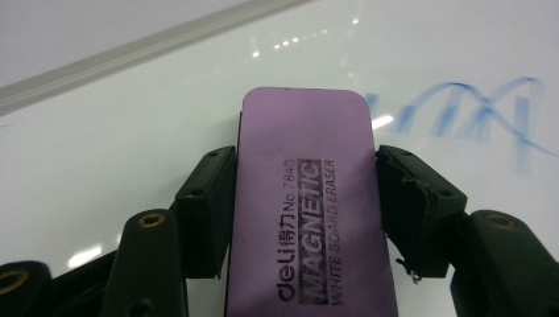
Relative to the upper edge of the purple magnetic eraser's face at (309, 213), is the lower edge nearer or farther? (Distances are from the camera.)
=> nearer
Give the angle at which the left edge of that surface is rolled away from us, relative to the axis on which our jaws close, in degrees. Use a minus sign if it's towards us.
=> -3
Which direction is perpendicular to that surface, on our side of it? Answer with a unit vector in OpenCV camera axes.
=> (0.04, -0.43, -0.90)
